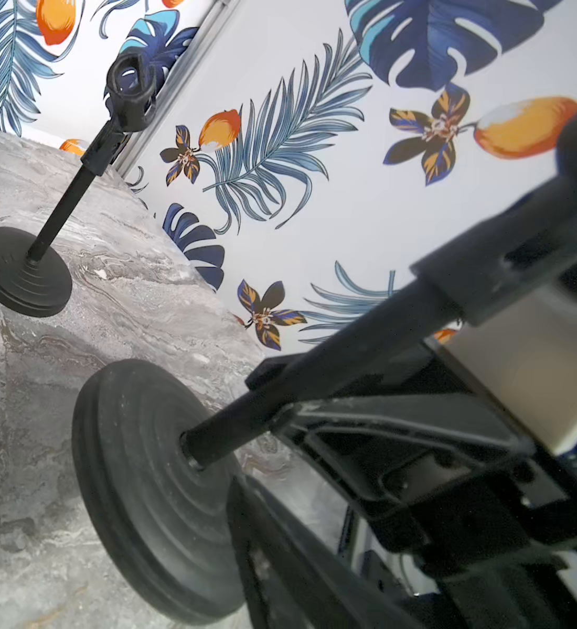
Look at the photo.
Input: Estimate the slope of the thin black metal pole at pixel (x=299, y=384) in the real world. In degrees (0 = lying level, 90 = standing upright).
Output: 83°
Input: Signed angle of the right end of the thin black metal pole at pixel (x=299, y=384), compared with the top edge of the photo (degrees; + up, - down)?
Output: 32
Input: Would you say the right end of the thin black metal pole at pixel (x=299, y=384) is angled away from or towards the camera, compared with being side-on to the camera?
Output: Towards the camera
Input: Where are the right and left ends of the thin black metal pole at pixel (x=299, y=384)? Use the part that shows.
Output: (x=443, y=293) and (x=186, y=455)
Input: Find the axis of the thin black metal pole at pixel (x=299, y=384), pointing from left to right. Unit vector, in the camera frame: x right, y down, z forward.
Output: x=0.78, y=-0.62, z=-0.11
